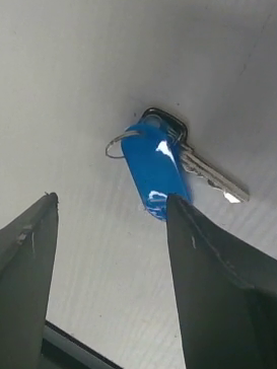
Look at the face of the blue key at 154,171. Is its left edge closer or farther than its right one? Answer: farther
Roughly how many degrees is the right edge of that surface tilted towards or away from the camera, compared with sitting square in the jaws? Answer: towards by 22°
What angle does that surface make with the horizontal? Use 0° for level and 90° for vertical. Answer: 5°
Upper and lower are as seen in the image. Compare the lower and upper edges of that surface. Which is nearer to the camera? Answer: upper
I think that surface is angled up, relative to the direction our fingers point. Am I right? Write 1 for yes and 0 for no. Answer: 1
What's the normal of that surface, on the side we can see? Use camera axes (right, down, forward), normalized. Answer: [-0.34, 0.55, -0.77]
